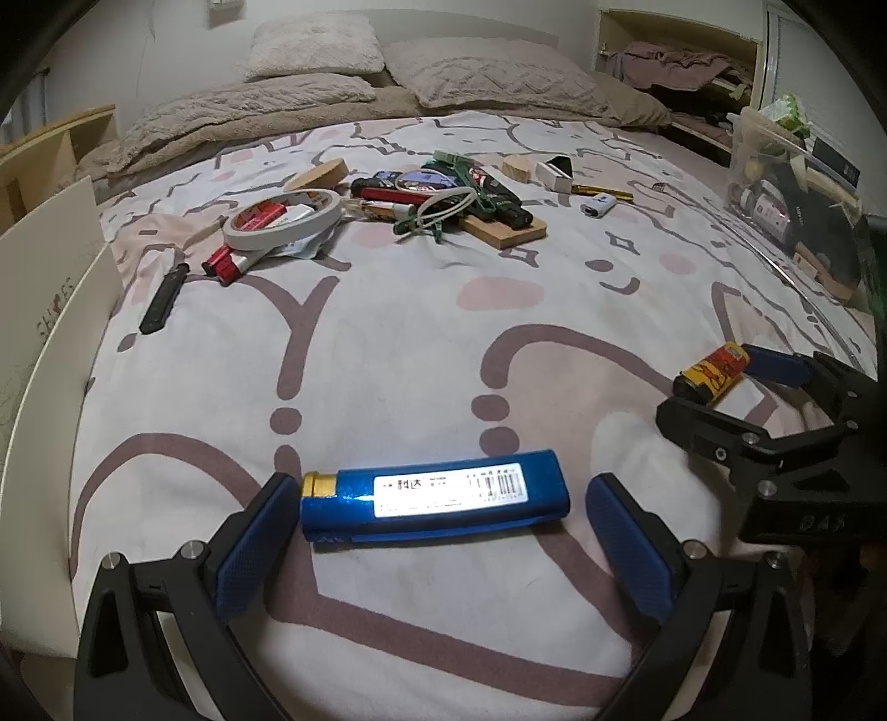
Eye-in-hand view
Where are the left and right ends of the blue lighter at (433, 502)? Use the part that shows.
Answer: (300, 514) and (565, 477)
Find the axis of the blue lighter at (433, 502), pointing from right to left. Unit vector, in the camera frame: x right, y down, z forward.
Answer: x=-0.99, y=0.12, z=-0.10
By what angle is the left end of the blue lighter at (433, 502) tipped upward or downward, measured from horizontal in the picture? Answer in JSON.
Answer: {"direction": "down", "degrees": 8}
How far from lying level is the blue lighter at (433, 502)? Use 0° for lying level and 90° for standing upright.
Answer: 1°
